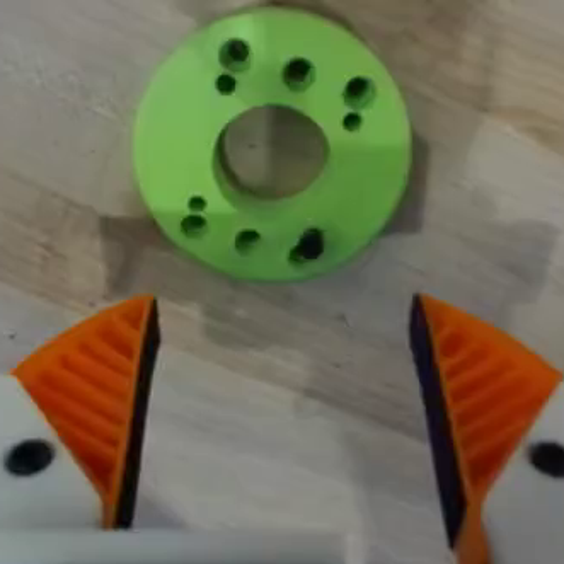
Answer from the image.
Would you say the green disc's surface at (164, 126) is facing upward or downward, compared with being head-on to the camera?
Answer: down
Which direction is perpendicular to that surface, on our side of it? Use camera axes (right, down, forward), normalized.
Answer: (0.01, 0.49, -0.87)
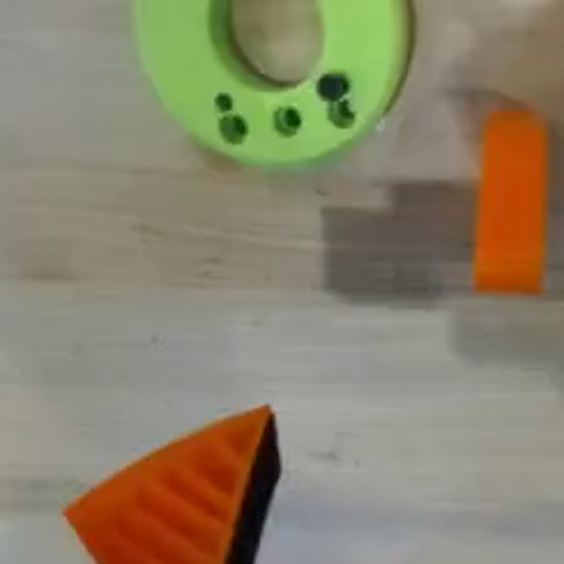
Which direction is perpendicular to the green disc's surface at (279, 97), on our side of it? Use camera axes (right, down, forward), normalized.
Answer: (-0.25, 0.31, -0.92)
